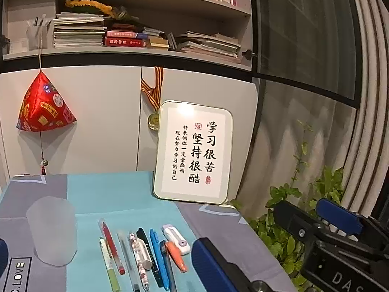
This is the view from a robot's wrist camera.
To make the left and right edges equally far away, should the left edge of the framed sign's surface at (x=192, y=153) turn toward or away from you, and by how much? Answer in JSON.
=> {"turn": "away", "degrees": 11}
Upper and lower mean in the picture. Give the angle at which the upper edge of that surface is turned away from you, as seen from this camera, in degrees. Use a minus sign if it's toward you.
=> 4
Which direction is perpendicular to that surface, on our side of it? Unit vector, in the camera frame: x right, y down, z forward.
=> (0.21, -0.10, -0.97)
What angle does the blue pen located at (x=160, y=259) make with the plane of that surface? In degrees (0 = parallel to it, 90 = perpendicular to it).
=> 62°
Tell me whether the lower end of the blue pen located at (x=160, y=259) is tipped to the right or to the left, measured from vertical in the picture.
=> Right
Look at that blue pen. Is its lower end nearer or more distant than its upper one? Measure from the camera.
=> Nearer
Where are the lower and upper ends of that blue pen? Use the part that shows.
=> (x=168, y=290) and (x=151, y=229)
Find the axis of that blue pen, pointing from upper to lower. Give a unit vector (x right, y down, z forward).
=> (0.39, 0.34, -0.86)
